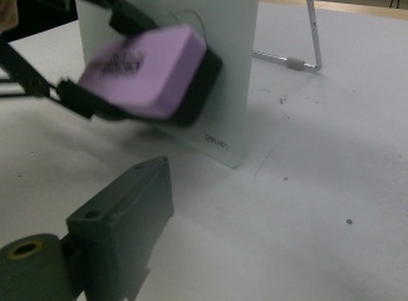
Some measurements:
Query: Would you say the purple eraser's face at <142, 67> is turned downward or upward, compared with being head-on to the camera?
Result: upward
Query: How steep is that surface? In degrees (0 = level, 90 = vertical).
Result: 30°
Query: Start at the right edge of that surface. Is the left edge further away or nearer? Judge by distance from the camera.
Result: further away
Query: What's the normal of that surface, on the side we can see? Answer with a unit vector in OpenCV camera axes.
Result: [-0.64, -0.39, -0.67]
